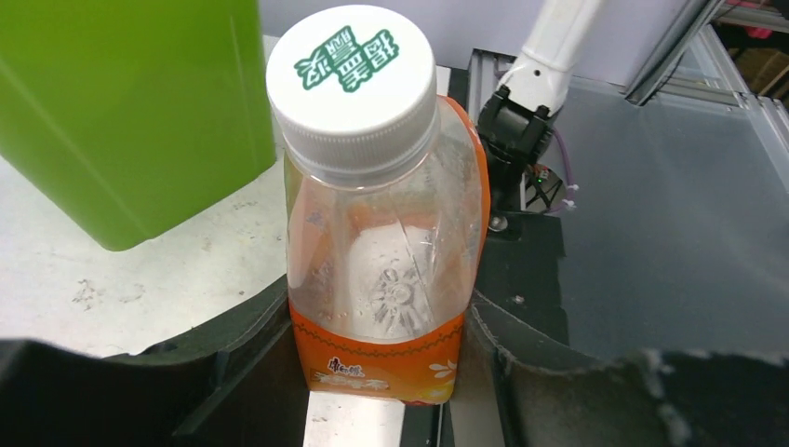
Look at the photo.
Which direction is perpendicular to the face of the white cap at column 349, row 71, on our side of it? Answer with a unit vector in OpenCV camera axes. (-0.05, -0.35, -0.93)
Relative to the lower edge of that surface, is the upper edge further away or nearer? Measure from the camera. further away
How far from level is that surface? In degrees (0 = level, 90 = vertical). 17 degrees
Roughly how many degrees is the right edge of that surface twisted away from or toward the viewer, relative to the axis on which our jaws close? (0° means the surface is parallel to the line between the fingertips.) 3 degrees toward
